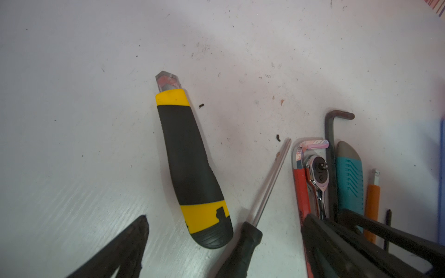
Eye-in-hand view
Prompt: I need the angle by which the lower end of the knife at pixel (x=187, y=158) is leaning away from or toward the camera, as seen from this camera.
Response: 6 degrees toward.

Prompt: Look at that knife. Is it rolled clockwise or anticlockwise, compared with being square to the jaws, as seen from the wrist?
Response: Anticlockwise.

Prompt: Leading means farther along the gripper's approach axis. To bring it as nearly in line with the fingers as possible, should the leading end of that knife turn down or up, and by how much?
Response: Turn it 55 degrees down.

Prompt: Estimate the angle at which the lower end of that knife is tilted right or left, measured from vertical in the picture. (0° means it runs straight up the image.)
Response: 16 degrees right.

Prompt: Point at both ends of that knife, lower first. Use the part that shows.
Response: (x=213, y=251) and (x=163, y=71)

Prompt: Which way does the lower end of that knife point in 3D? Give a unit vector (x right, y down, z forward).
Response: x=0.31, y=0.94, z=-0.13

